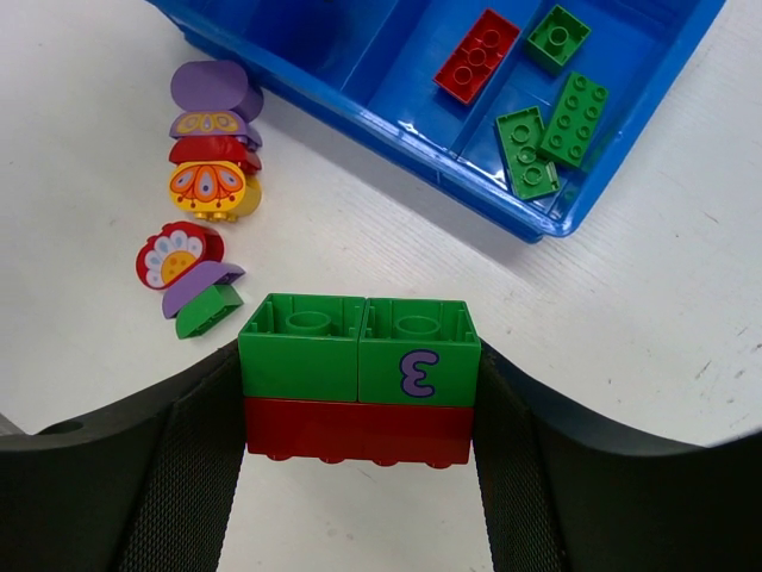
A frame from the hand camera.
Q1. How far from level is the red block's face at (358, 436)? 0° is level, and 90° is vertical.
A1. 21°

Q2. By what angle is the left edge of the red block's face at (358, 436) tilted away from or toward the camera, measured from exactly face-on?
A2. Away by 6°

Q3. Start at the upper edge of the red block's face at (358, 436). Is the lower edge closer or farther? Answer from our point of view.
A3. Farther

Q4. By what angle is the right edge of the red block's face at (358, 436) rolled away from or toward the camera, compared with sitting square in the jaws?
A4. Toward by 2°

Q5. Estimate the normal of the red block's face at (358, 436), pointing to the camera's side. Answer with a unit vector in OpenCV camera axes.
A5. x=-0.04, y=0.34, z=-0.94

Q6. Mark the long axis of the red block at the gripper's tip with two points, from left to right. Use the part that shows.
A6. (242, 426) and (472, 439)

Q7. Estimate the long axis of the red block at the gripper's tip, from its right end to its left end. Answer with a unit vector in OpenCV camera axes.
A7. x=-1.00, y=-0.05, z=0.02

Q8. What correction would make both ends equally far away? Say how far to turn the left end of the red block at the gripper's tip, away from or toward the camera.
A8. Turn it toward the camera by 3°

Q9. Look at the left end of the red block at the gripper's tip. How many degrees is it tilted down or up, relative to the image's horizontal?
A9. Up by 3°

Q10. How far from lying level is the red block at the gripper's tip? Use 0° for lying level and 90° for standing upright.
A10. 6°

